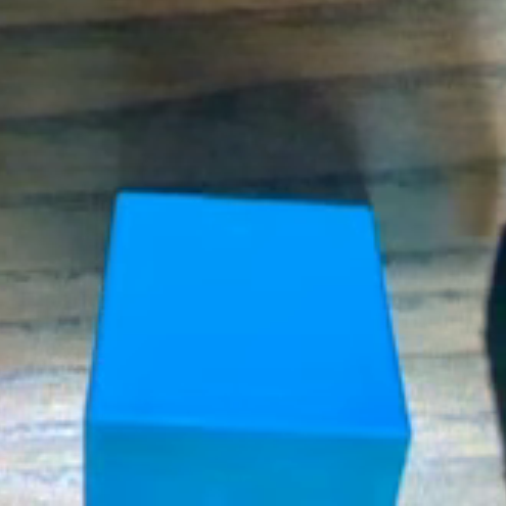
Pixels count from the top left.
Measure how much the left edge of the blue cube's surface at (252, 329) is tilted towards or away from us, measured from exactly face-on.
7° towards us
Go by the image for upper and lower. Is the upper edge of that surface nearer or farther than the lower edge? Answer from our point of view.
farther
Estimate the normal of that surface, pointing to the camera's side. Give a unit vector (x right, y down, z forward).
(0.09, -0.68, -0.73)
